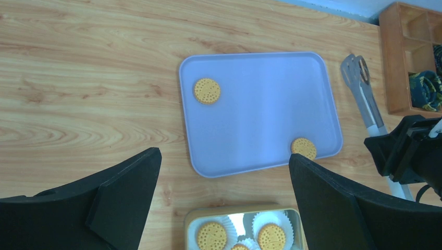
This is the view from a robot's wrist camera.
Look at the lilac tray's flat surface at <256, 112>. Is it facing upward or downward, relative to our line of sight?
Upward
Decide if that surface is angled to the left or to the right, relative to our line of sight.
To the right
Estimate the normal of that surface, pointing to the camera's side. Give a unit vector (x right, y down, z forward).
(0.22, -0.19, -0.96)
